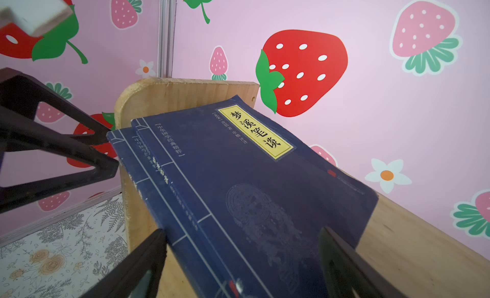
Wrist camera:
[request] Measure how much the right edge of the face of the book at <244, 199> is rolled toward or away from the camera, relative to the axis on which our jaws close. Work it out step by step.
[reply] Normal (right, down, forward): (0.23, -0.76, -0.62)
Line between the fingertips: (1.00, 0.00, 0.02)
Result: away by 12 degrees
